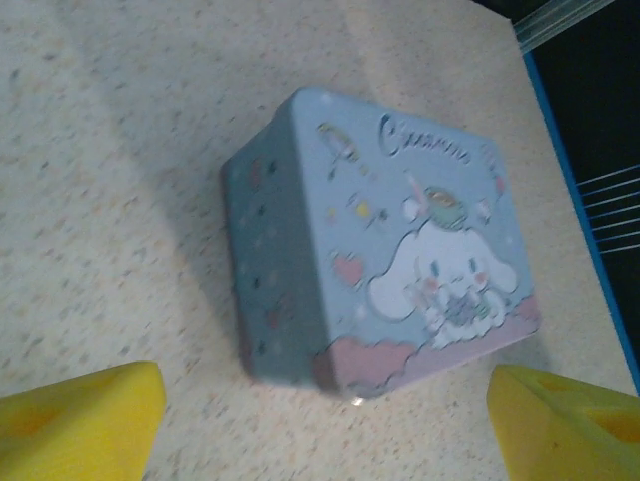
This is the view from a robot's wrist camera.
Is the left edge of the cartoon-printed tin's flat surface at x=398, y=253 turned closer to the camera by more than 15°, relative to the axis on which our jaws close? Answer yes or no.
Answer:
yes
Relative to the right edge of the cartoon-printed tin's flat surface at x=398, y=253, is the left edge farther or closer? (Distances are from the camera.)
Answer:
closer
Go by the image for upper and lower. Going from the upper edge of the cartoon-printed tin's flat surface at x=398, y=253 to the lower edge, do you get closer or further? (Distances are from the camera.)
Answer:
closer
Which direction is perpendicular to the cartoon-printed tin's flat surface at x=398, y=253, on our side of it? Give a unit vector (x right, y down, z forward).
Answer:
x=0.61, y=-0.23, z=-0.76
